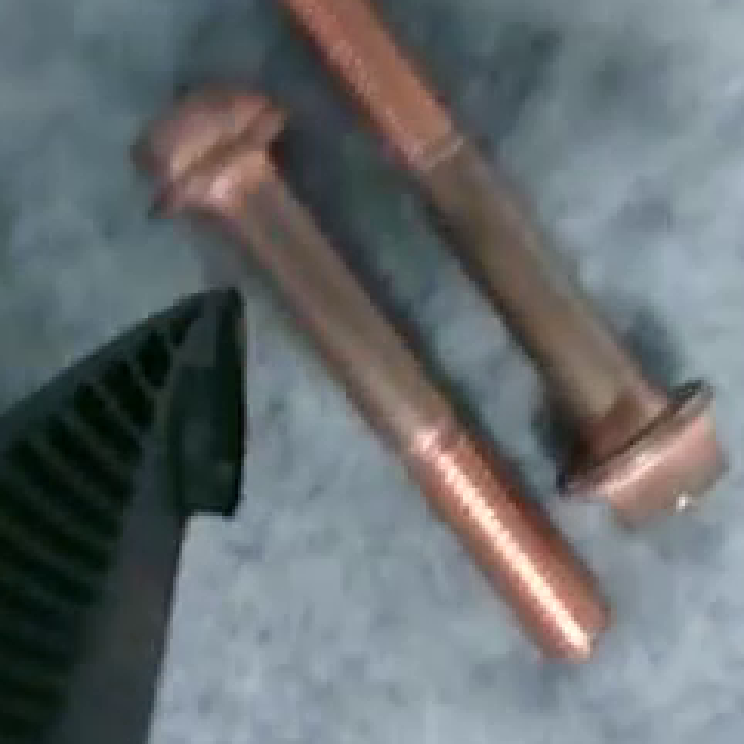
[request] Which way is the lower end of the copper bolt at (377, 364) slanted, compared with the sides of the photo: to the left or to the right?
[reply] Right.
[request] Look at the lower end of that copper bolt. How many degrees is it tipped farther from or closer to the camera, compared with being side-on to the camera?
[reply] Farther by 6 degrees.
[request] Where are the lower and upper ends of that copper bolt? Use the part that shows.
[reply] (592, 651) and (179, 102)
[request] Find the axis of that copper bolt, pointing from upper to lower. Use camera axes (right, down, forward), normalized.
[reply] x=0.61, y=0.79, z=0.10
